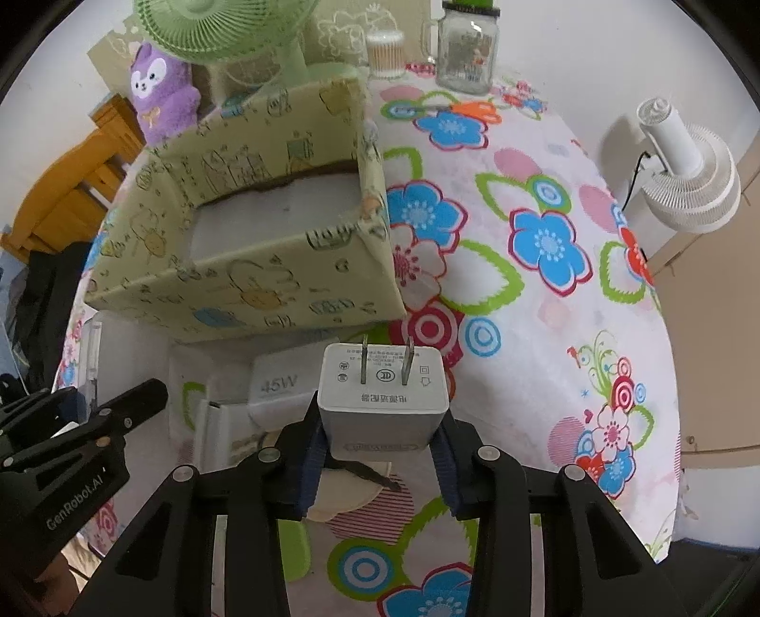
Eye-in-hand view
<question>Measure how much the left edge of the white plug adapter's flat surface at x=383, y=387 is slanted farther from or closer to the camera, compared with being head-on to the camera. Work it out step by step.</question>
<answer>Normal (right, down, forward): [0.04, -0.68, -0.73]
Result: closer by 3 deg</answer>
